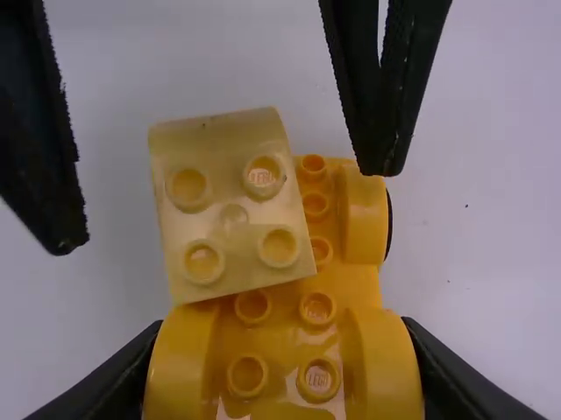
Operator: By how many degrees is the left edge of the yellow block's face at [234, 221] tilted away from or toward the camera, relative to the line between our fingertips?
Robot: 2 degrees toward the camera
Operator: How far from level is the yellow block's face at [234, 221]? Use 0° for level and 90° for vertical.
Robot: 25 degrees
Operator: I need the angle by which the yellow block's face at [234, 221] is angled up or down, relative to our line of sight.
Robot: 9 degrees up
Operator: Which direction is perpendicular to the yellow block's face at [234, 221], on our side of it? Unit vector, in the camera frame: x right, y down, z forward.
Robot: x=0.03, y=-0.18, z=-0.98
